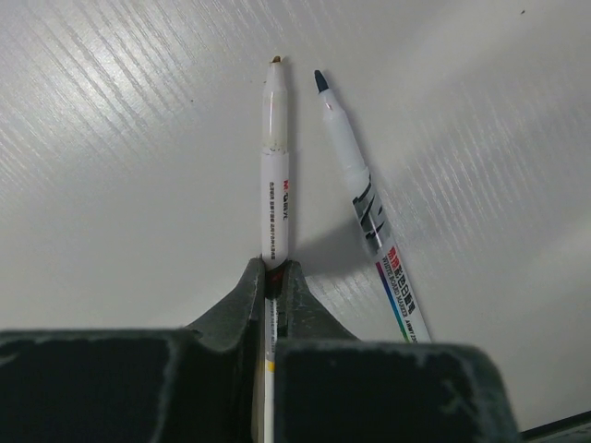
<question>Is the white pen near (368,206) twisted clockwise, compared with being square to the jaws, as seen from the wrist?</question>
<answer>No.</answer>
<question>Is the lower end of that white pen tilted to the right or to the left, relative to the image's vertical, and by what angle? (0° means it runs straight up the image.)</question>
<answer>Right by 20 degrees.</answer>
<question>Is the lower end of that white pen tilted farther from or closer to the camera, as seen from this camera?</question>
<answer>Farther.</answer>
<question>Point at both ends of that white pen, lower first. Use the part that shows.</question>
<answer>(418,345) and (317,70)</answer>
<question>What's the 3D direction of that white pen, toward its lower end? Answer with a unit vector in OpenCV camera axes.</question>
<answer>(0.39, 0.88, 0.27)</answer>
